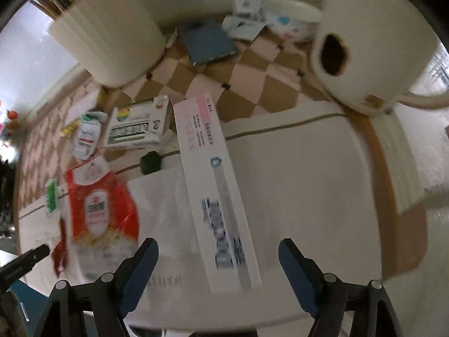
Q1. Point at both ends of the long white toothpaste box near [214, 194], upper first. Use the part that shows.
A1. [193, 96] and [236, 292]

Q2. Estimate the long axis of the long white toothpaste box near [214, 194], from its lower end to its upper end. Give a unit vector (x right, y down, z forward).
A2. [-0.22, -0.93, 0.29]

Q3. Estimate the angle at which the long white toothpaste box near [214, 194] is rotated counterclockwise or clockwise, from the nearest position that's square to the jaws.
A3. counterclockwise by 14°

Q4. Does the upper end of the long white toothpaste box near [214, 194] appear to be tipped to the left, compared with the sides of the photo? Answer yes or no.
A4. yes

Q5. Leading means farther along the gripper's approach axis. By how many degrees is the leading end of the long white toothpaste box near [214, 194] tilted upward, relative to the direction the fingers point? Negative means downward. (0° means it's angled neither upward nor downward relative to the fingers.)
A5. 64

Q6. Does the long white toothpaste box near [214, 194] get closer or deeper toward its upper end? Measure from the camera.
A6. deeper

